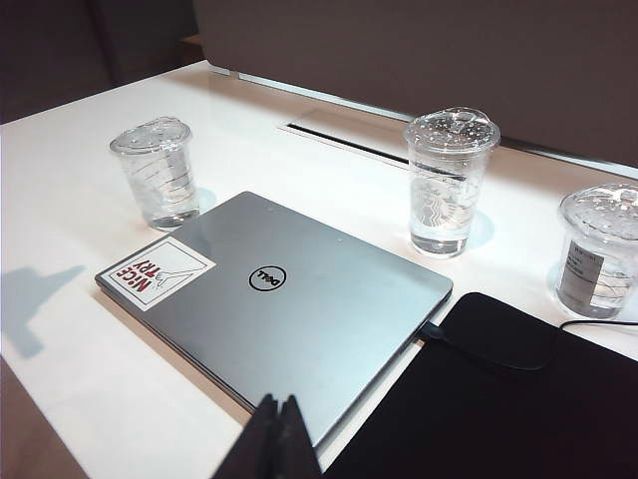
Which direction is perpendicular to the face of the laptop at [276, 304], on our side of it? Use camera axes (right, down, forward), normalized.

[-0.07, -0.80, -0.60]

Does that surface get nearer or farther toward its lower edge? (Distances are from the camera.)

Nearer.

